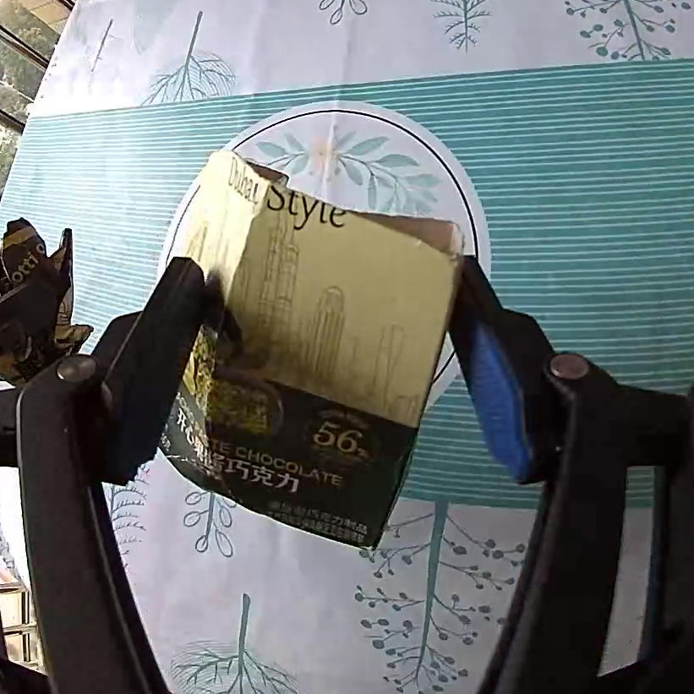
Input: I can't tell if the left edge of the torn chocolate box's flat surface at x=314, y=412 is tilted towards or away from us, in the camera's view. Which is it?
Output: Away from us.
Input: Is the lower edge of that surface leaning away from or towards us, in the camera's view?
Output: Away from us.
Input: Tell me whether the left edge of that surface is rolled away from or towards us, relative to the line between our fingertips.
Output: Away from us.
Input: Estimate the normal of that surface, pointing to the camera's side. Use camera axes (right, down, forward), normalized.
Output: [-0.11, 0.40, -0.91]
